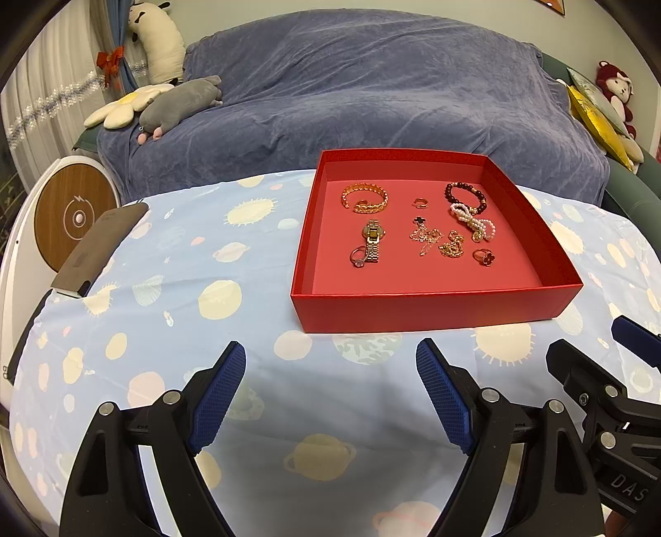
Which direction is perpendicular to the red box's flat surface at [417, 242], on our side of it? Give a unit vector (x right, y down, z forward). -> x=-0.10, y=-0.66, z=-0.74
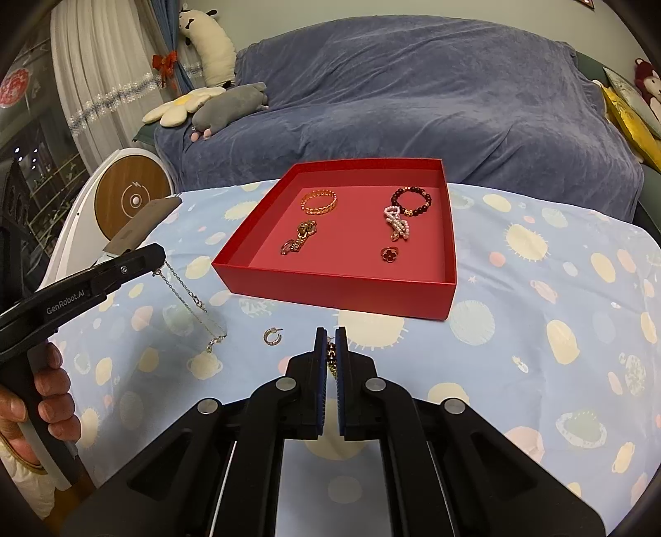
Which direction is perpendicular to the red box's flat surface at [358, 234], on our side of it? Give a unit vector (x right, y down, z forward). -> x=-0.20, y=-0.67, z=-0.72
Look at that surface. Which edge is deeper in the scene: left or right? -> Left
